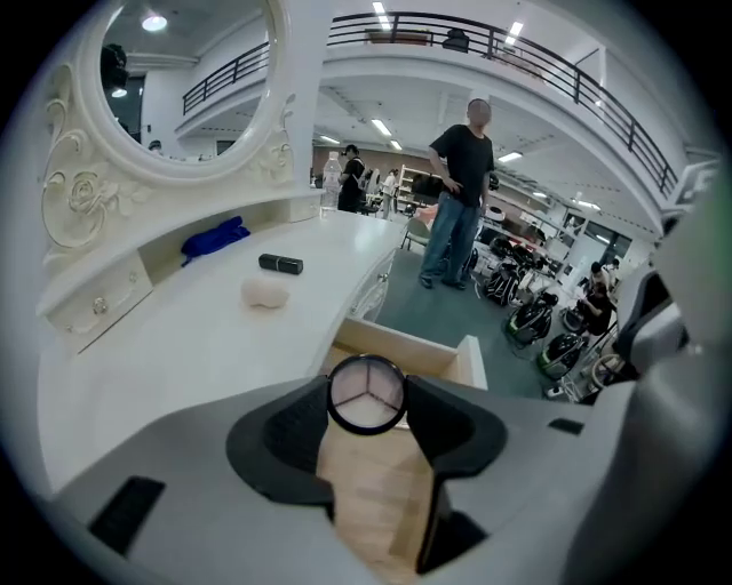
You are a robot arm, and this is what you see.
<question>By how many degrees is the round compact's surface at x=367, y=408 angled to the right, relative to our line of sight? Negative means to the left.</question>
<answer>0</answer>
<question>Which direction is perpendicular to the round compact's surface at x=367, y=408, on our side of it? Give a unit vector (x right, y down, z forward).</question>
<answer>(-0.01, -0.48, -0.88)</answer>
